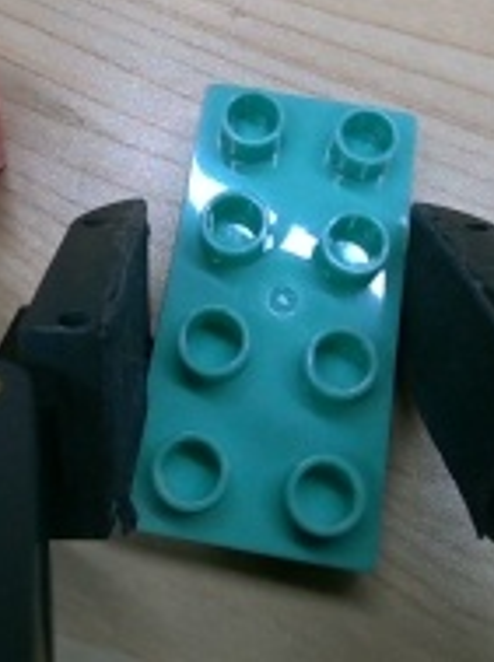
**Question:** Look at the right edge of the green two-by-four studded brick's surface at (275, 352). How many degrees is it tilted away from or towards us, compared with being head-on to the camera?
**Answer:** 5 degrees away from us.

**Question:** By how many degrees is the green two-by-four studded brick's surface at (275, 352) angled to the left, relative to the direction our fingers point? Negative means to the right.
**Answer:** 0

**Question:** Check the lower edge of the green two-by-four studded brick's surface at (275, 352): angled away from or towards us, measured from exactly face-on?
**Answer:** Towards us.

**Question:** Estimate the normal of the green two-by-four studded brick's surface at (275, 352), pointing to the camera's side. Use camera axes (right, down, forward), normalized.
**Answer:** [0.05, -0.23, -0.97]

